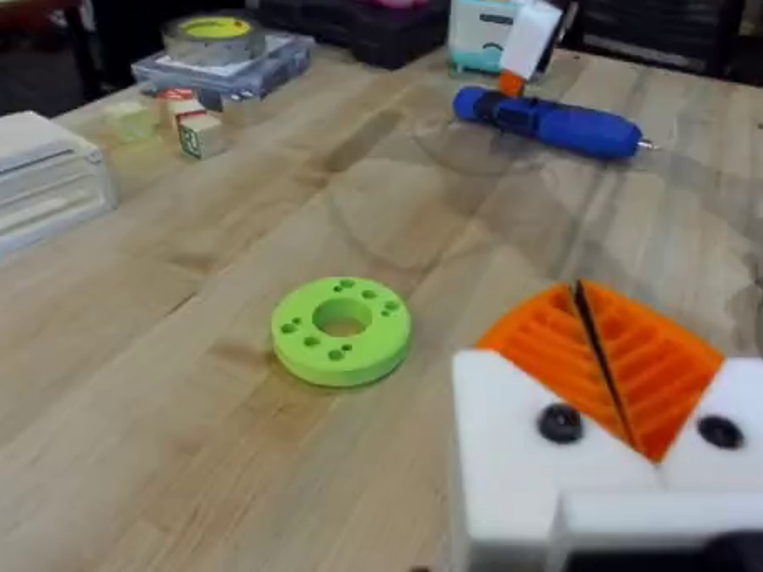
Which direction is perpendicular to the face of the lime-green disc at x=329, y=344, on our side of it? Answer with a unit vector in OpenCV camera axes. (0.03, -0.77, -0.64)
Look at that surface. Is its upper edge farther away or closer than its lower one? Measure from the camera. Farther away.
